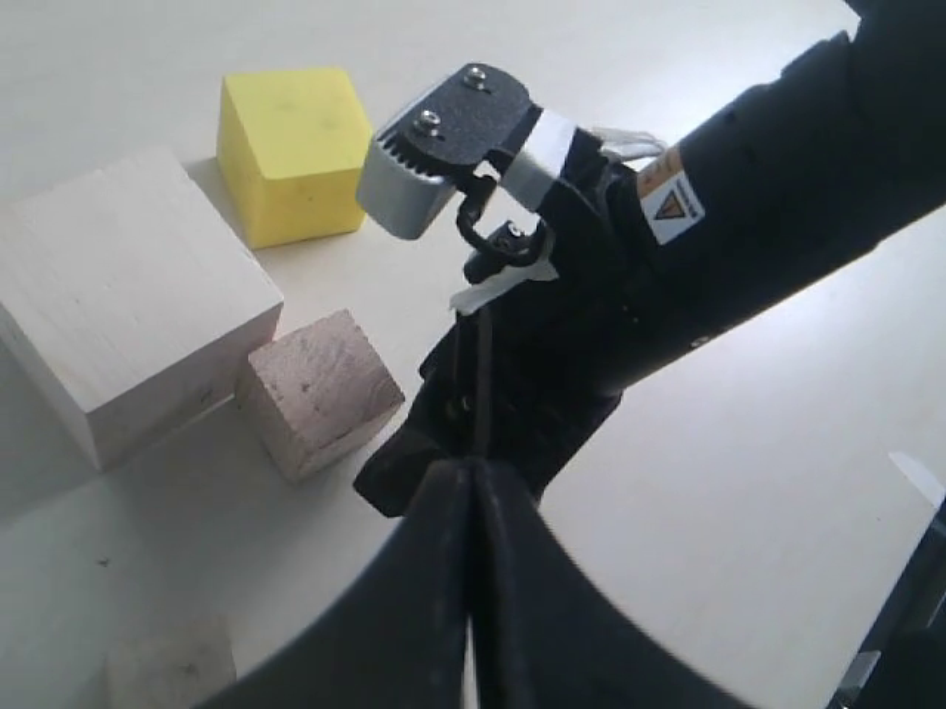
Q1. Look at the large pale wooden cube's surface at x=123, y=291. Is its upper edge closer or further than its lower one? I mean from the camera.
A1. Further.

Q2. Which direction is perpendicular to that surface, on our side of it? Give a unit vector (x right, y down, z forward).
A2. [0.35, -0.38, -0.86]

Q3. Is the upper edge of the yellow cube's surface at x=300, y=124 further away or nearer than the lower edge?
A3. Further away.

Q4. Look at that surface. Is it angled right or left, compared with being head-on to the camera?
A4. Right.

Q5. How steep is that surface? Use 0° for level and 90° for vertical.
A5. 1 degree.

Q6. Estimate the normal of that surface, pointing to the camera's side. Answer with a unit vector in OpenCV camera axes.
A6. [0.35, -0.40, -0.85]

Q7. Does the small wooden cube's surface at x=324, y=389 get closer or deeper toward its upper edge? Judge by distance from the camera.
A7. Deeper.

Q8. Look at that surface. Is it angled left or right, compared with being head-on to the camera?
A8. Right.

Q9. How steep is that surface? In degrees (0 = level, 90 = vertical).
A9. 1 degree.

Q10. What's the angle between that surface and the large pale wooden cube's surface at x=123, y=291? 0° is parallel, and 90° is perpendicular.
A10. 1 degree.

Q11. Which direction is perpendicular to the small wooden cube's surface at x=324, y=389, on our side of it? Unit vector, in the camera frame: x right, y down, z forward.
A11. [0.37, -0.39, -0.84]

